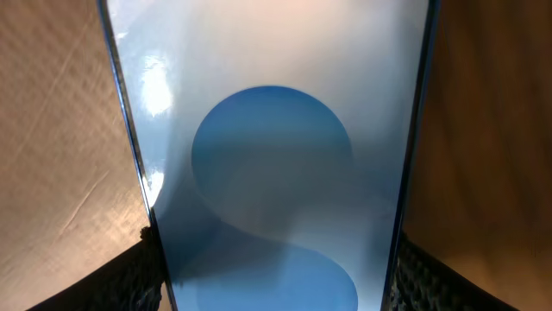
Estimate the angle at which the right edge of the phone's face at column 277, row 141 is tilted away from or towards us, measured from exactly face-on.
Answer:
0 degrees
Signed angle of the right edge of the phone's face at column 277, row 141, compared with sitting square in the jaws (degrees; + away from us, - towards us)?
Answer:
0
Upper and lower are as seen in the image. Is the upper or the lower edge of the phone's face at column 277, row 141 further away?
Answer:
the lower edge
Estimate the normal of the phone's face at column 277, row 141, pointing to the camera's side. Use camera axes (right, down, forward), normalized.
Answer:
(-0.01, 0.31, -0.95)
